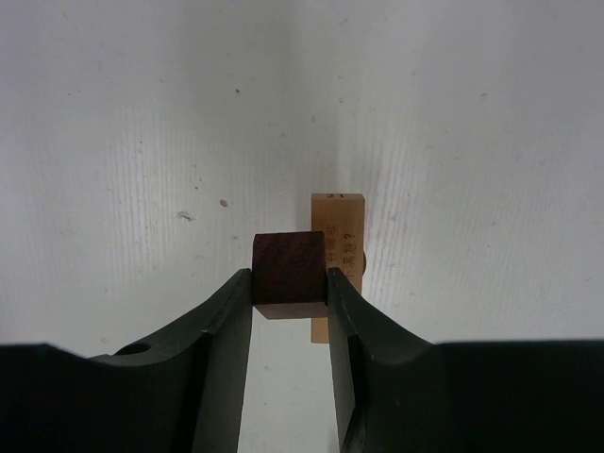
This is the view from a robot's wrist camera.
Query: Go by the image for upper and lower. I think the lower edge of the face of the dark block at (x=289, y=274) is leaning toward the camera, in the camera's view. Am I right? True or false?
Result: true
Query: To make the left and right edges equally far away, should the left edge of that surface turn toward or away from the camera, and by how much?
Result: turn it toward the camera by 5°
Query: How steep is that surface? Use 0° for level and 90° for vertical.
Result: 35°
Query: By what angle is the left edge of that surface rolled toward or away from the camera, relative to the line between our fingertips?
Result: away by 2°
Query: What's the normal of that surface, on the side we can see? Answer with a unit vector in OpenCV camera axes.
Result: (-0.05, -0.32, -0.95)
